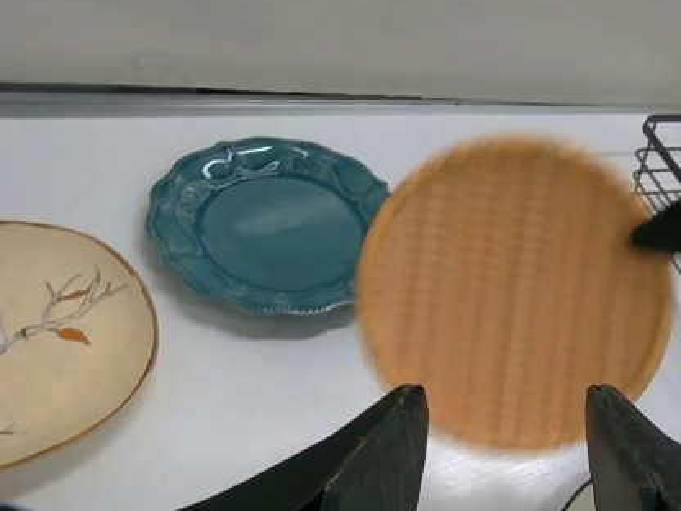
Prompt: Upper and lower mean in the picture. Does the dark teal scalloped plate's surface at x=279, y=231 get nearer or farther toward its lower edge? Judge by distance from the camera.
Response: nearer

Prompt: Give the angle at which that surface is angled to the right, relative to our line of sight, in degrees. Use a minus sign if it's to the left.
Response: 3

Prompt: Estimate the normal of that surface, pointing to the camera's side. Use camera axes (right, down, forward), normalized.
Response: x=0.11, y=-0.65, z=-0.75

